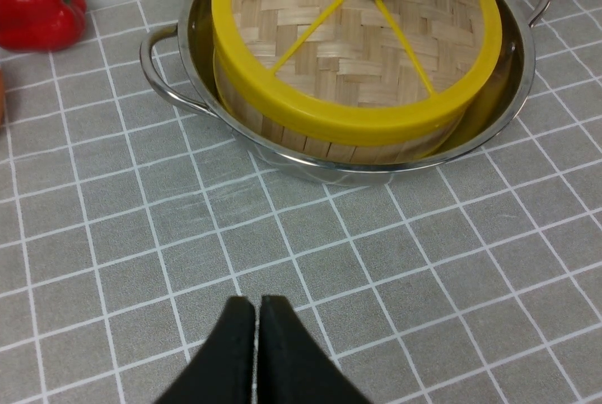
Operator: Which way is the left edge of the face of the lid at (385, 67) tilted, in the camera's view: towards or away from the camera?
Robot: towards the camera
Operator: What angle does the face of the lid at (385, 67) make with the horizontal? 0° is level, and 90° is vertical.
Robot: 11°
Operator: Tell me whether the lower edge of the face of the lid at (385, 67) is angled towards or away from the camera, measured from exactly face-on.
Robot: towards the camera
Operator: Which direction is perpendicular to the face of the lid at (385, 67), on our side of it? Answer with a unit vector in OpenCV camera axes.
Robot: (0.20, -0.33, -0.92)
